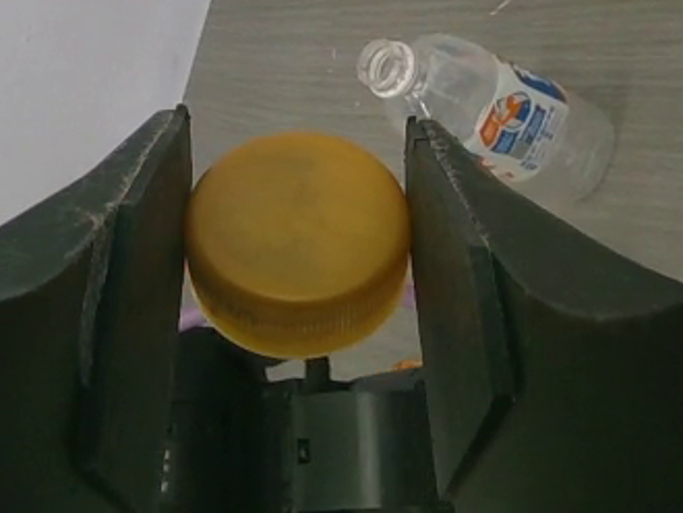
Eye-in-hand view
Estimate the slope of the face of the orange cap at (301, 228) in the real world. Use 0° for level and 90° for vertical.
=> 51°
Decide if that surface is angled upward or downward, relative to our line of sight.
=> Up
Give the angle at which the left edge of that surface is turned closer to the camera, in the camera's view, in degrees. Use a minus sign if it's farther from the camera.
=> 0
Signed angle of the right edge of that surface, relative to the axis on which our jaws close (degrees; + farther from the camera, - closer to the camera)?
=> 0
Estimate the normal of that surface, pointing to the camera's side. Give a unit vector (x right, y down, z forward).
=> x=0.03, y=-0.55, z=-0.84
